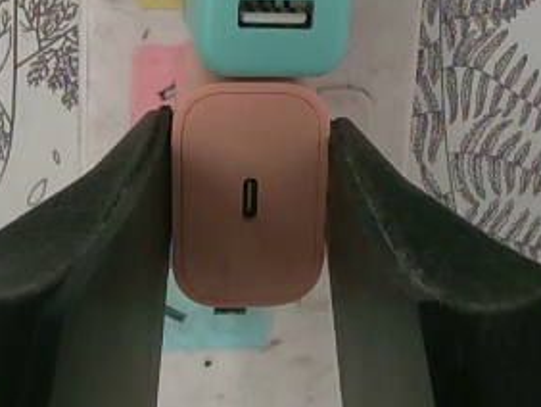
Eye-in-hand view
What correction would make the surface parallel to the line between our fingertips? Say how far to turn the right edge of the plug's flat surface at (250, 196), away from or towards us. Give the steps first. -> Normal (right, down, forward): (0.13, 0.42, -0.90)
Line between the fingertips: (1.00, 0.00, 0.01)
Result: turn it towards us by 7 degrees
